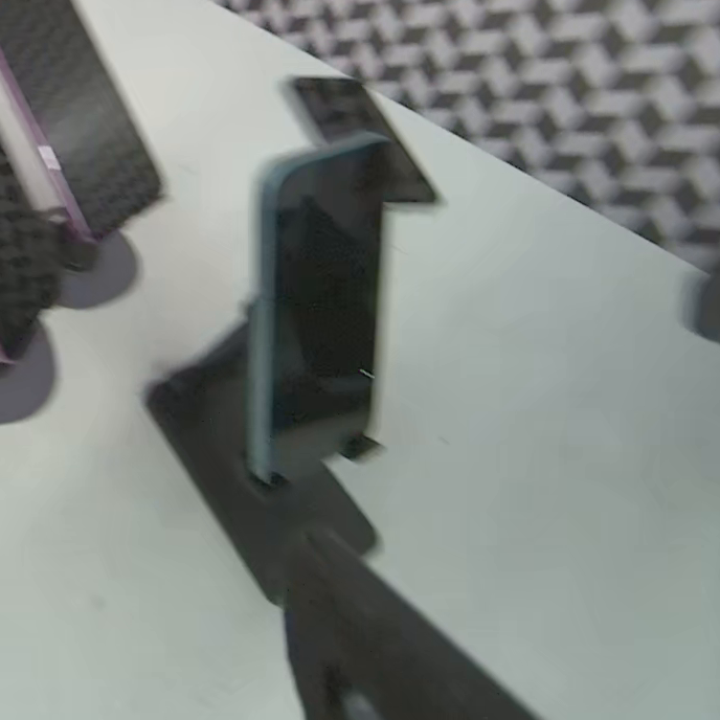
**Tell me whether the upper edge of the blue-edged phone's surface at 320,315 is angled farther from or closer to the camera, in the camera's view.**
closer

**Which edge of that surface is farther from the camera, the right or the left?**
right

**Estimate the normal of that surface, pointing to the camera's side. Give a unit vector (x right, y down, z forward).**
x=0.68, y=0.45, z=-0.58

